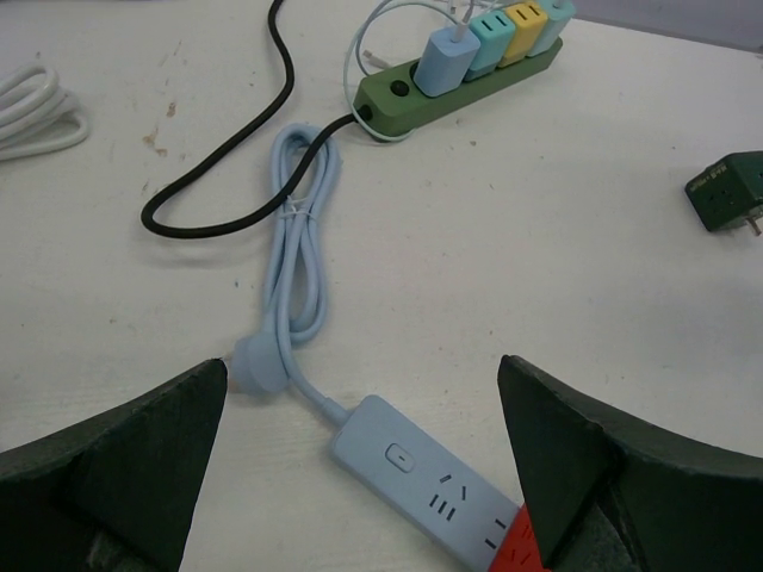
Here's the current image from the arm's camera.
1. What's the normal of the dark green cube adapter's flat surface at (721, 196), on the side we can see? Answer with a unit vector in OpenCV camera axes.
x=-0.92, y=0.22, z=-0.33
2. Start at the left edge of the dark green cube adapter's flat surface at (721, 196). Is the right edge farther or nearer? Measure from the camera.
nearer
